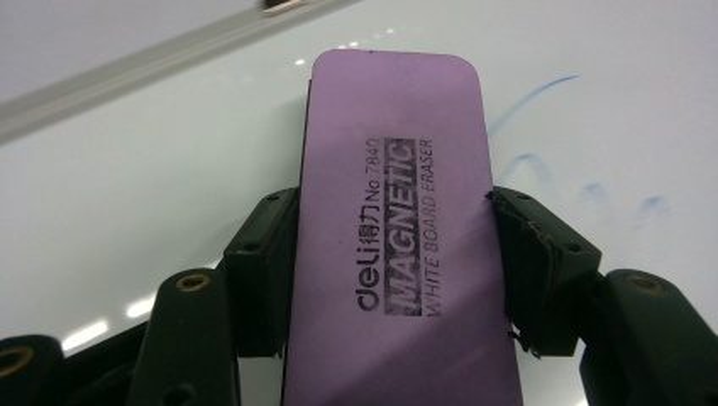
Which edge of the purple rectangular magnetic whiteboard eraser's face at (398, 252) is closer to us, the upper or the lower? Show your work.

Normal (right, down, forward): x=0.05, y=-0.37, z=-0.93
Result: lower

